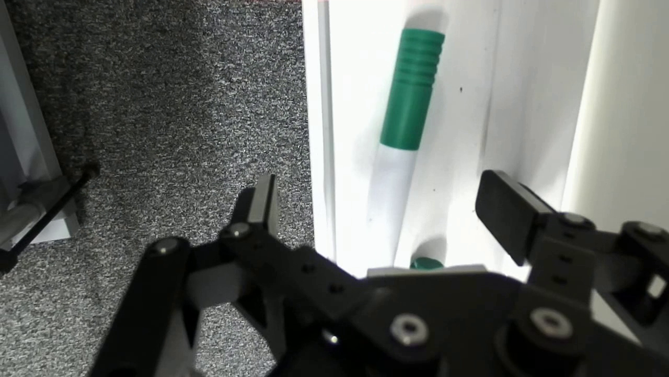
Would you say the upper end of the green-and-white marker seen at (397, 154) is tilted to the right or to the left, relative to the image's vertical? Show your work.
Ends: upper (422, 29); lower (374, 268)
Result: right
